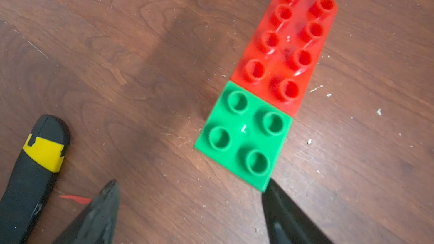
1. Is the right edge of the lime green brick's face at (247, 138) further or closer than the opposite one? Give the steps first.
Normal (right, down, forward): x=0.11, y=-0.10, z=-0.99
Result: Further
